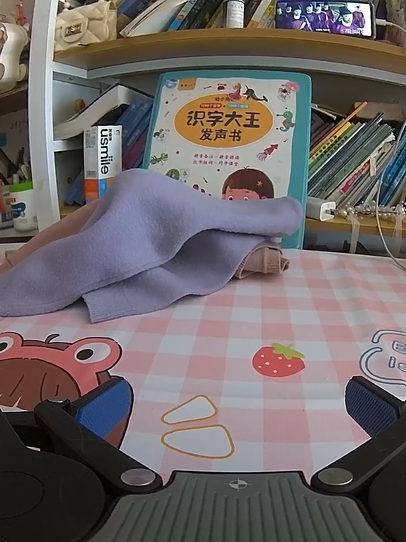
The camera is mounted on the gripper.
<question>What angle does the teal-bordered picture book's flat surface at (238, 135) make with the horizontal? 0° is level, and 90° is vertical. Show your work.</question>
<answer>Normal (right, down, forward): x=-0.24, y=0.02, z=-0.97
Up: x=-0.02, y=-0.93, z=-0.38
Result: 69 degrees.</answer>
